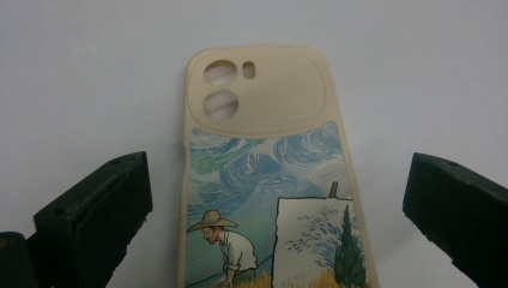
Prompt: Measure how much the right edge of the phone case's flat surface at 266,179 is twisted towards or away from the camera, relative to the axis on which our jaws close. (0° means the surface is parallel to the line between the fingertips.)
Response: Away by 1 degree.

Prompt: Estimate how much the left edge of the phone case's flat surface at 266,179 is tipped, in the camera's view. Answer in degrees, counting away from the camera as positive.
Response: -4

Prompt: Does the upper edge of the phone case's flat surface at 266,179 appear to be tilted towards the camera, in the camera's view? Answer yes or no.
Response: No.

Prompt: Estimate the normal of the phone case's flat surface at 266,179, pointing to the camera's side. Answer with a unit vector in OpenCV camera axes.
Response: x=0.02, y=-0.40, z=-0.91

